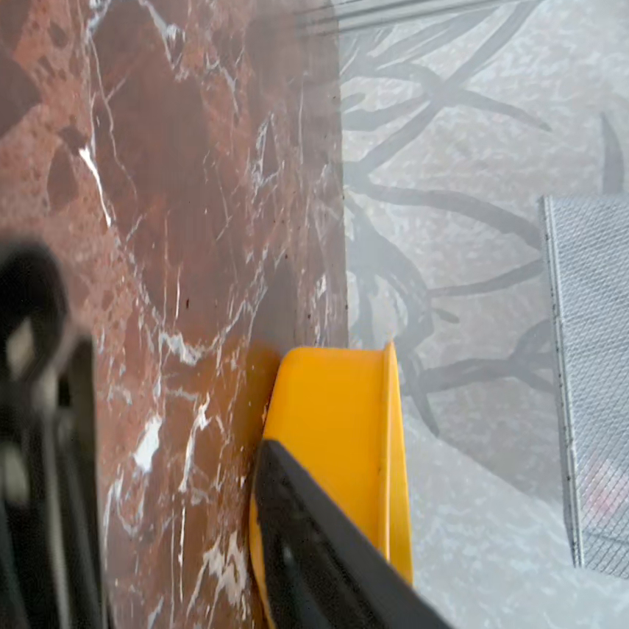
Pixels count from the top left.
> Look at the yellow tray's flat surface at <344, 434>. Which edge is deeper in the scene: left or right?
the left edge
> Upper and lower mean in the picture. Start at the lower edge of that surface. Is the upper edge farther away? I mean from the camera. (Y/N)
Y
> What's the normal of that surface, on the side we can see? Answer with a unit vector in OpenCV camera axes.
(-0.27, -0.75, -0.61)
